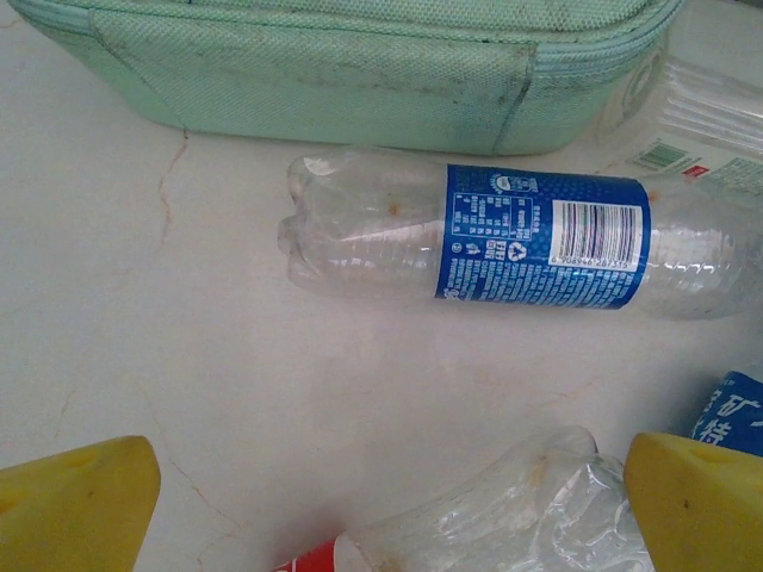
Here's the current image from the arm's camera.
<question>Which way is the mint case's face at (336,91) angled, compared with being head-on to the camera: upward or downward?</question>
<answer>Down</answer>
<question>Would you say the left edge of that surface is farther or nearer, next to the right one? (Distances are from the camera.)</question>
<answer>Farther</answer>
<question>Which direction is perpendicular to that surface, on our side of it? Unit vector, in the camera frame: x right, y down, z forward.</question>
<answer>[-0.12, 0.99, -0.12]</answer>
